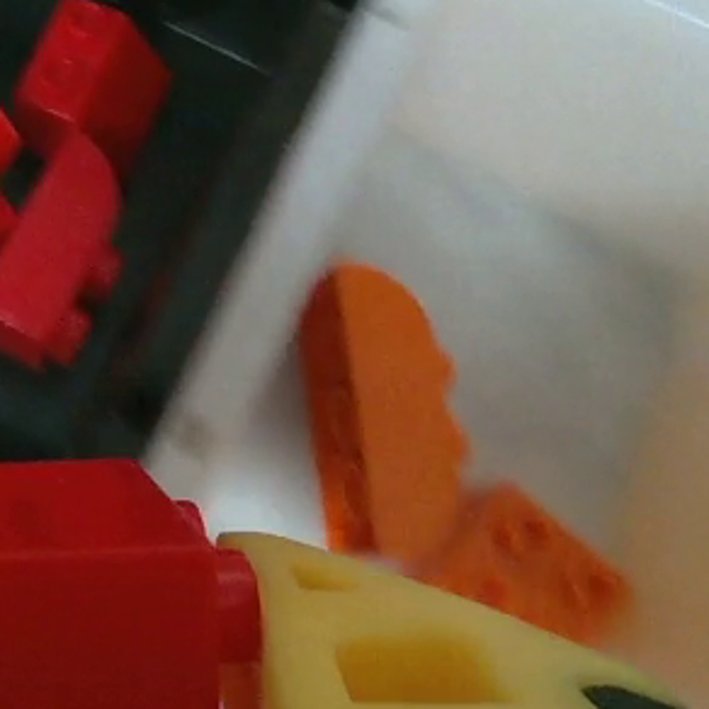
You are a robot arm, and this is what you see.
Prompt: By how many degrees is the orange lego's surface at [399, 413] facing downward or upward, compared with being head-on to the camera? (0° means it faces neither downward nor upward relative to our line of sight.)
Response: upward by 6 degrees

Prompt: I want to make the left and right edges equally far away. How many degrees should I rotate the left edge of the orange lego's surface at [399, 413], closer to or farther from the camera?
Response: turn it farther from the camera by 21 degrees

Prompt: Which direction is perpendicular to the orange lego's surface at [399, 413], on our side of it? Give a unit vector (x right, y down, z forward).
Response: x=0.32, y=-0.16, z=-0.93

